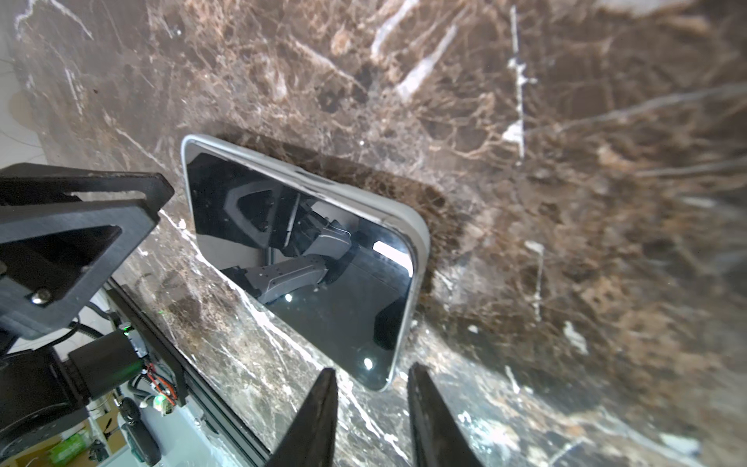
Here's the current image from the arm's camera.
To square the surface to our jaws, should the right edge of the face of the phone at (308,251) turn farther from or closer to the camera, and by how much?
Turn it 34 degrees farther from the camera
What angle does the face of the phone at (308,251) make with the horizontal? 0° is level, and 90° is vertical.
2 degrees
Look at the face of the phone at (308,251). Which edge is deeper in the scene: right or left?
The left edge
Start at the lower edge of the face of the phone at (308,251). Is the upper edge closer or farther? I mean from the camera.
Closer
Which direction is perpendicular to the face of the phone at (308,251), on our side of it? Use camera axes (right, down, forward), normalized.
[-0.54, 0.28, -0.79]
